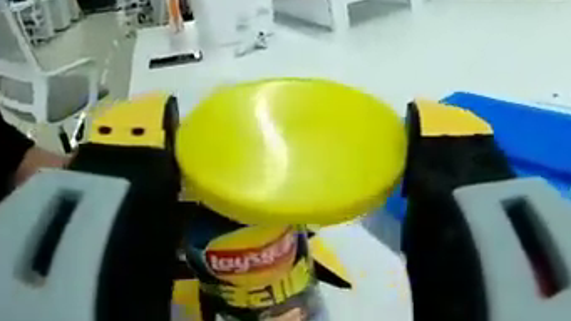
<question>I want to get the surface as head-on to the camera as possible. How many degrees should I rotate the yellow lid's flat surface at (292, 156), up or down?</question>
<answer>Turn it down by 41°.</answer>
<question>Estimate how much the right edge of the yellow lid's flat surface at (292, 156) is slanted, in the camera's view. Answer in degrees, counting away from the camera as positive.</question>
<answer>5</answer>
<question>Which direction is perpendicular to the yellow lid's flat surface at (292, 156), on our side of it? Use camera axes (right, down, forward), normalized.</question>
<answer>[0.05, -0.64, -0.77]</answer>
